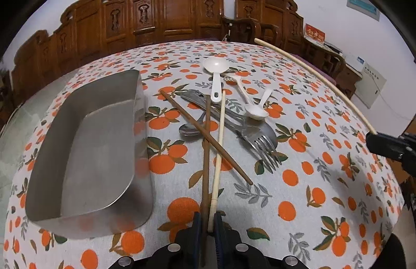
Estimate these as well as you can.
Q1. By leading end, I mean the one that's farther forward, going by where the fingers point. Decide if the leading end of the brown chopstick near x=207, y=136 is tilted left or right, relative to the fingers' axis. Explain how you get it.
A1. Ends: upper x=160, y=90; lower x=252, y=184
Axis, lower to upper (right, down, forward): (-0.56, -0.58, 0.59)
Fingers: (-0.01, 0.00, 1.00)
Result: left

